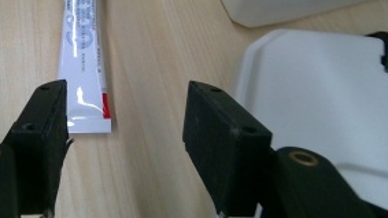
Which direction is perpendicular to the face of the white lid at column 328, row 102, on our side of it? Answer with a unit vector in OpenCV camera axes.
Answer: (0.14, -0.17, -0.98)
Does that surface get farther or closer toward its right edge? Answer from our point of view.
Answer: farther
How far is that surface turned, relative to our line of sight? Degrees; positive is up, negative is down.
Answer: 13
